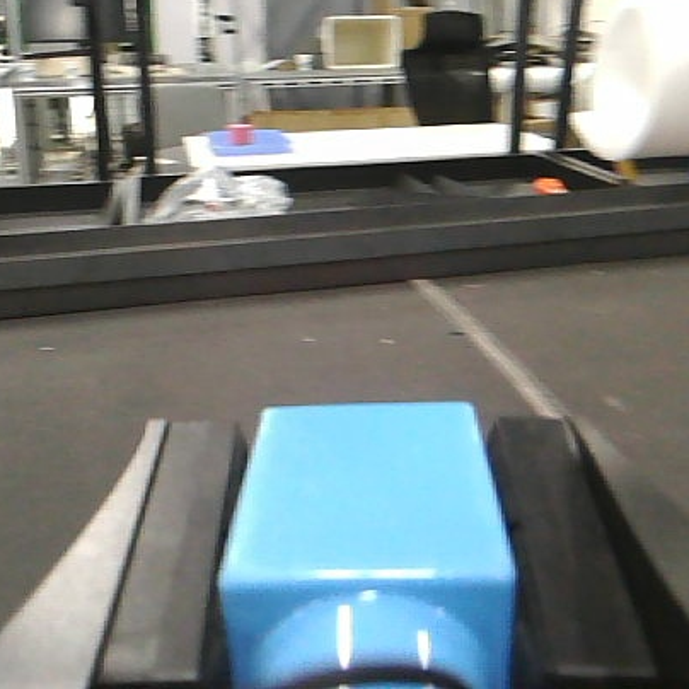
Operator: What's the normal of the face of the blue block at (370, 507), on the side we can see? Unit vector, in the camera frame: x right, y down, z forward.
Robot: (0.02, -0.89, -0.46)
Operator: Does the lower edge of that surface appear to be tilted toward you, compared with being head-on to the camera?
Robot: yes
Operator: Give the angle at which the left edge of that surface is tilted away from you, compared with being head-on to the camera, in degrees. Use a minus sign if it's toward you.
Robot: -3
